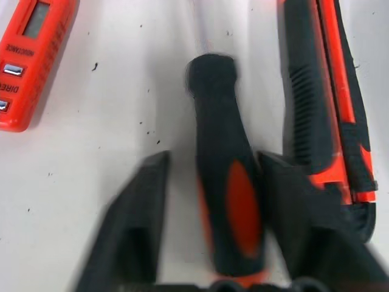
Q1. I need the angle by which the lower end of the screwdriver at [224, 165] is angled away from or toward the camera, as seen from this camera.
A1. 10° toward the camera

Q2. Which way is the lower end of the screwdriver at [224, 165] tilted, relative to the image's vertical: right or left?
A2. Right

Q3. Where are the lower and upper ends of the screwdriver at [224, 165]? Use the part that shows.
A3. [242, 286] and [207, 54]

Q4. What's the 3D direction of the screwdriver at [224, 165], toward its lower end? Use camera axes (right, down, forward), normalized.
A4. x=0.12, y=0.97, z=-0.23

